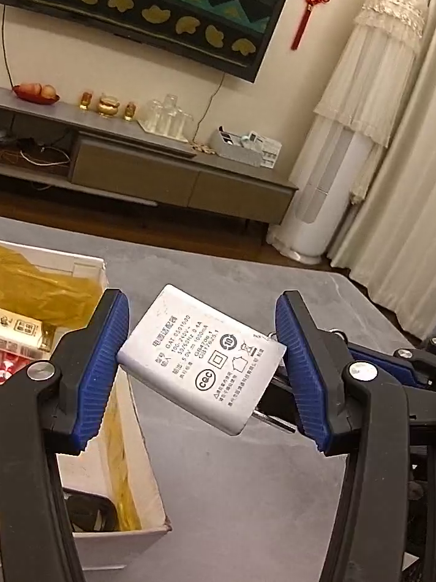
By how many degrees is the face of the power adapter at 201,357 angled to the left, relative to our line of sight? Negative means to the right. -4
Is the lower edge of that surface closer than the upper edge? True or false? True
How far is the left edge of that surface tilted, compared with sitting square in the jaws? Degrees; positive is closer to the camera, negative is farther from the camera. 3
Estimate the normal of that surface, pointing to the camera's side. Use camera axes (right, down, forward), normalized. [0.10, -0.42, -0.90]
